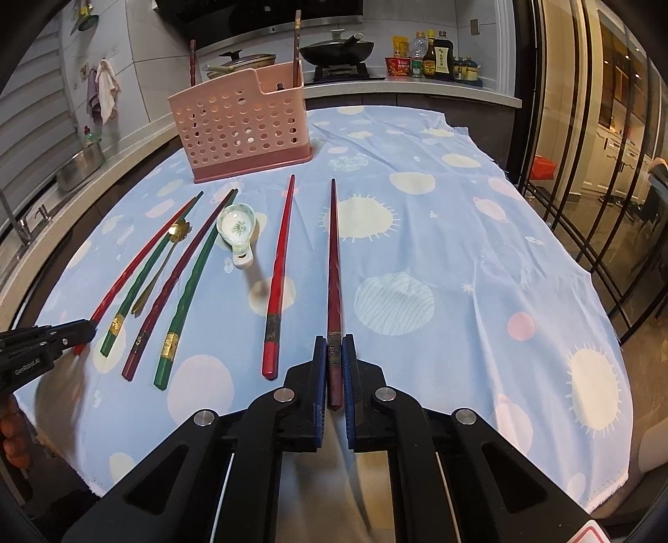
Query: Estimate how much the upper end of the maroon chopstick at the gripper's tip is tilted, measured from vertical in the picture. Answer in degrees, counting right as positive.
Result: -1
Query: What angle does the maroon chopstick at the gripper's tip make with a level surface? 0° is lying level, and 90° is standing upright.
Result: 4°
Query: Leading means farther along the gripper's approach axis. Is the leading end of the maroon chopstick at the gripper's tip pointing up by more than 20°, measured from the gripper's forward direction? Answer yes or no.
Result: yes
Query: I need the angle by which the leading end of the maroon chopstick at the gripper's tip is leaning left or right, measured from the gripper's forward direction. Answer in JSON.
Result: {"direction": "left", "degrees": 1}
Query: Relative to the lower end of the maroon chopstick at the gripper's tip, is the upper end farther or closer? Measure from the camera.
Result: farther
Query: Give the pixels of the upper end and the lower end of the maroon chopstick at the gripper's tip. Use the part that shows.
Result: (333,178) and (336,410)
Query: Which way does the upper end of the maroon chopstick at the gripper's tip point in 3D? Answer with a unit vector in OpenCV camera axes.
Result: x=-0.01, y=-0.67, z=0.74
